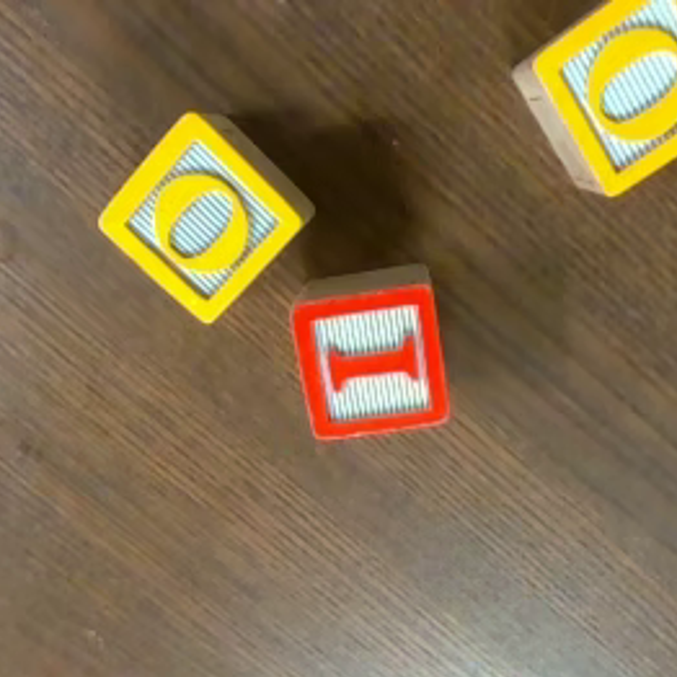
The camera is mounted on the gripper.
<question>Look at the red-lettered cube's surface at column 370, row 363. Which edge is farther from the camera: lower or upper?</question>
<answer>the lower edge</answer>
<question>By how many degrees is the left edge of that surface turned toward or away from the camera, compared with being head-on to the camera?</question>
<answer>2 degrees away from the camera</answer>
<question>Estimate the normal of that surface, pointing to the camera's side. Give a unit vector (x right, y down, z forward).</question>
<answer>x=-0.07, y=0.22, z=-0.97</answer>
